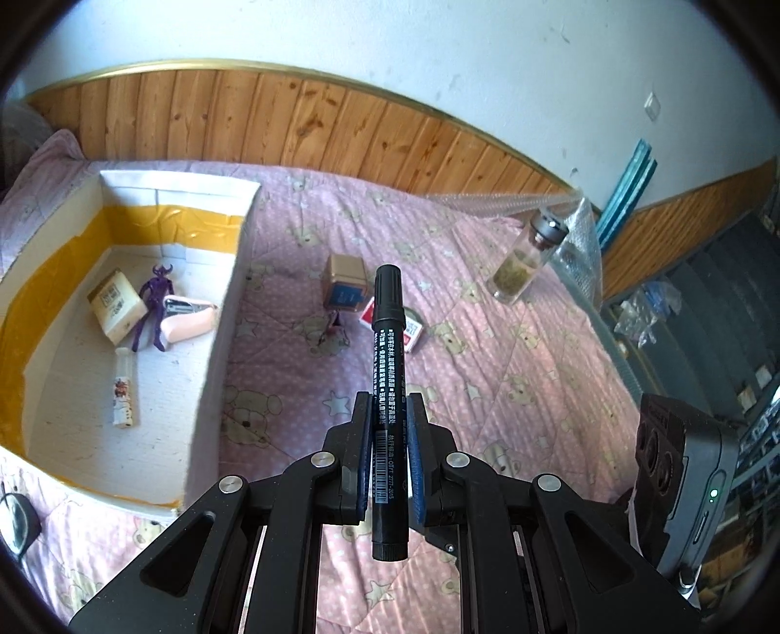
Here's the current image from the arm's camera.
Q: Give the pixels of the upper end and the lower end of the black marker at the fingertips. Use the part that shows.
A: (387, 264) and (393, 561)
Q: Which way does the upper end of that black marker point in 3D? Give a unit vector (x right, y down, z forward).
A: x=-0.02, y=-0.86, z=0.51
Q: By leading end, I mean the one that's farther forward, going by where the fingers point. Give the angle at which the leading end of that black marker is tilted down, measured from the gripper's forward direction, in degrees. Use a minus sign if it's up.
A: -45
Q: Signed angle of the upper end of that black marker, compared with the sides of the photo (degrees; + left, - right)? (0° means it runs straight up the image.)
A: 1
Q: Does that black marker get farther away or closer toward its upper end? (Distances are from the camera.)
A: Farther away.
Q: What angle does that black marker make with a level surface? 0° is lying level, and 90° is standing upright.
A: 11°.
